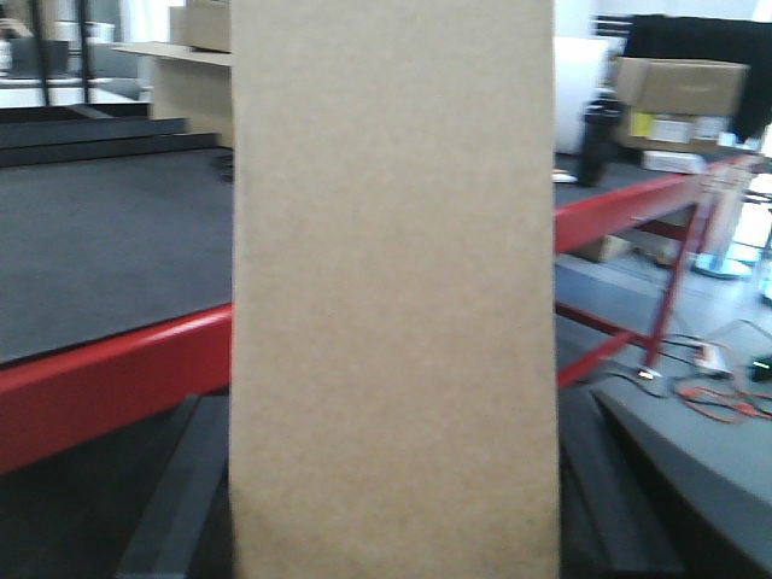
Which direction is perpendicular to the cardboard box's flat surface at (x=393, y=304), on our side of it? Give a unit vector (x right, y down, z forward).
[0.02, 0.02, -1.00]
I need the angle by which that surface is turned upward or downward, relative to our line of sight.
downward by 3°
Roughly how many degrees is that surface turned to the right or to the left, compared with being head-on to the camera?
to the right by 2°
